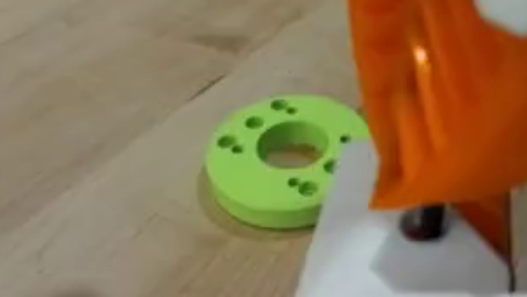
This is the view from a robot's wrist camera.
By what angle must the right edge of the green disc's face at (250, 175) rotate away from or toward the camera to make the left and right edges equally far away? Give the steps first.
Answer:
Normal (right, down, forward): (-0.11, -0.70, -0.71)
Result: Turn it 10° away from the camera
